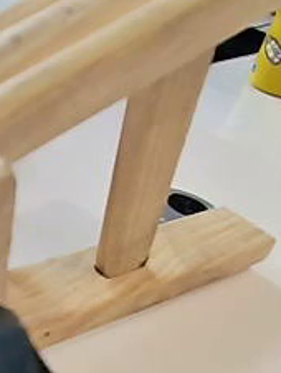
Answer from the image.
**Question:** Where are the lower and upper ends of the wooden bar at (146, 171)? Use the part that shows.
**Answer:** (111, 277) and (186, 50)

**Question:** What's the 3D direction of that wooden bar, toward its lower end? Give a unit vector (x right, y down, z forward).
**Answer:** (-0.22, 0.83, 0.51)

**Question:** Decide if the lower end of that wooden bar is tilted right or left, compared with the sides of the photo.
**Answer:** Left.

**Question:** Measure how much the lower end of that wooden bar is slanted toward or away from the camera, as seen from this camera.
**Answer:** 31° away from the camera.

